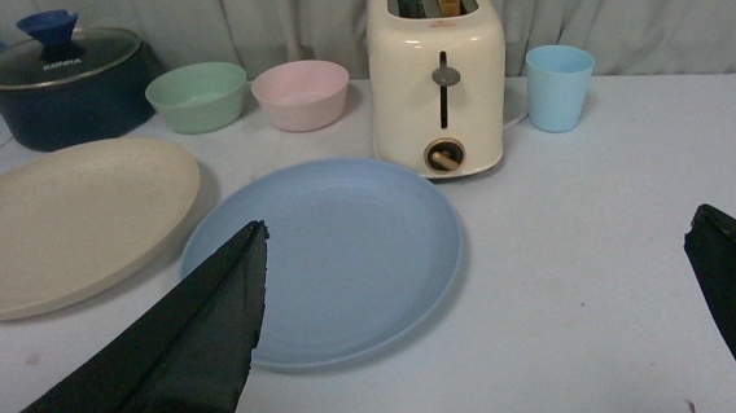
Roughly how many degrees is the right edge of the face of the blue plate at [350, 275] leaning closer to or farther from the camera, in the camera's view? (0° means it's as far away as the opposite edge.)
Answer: 9 deg closer
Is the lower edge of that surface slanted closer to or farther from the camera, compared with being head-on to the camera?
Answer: closer
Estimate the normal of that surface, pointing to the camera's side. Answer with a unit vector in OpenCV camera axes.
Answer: (-0.10, -0.75, -0.65)
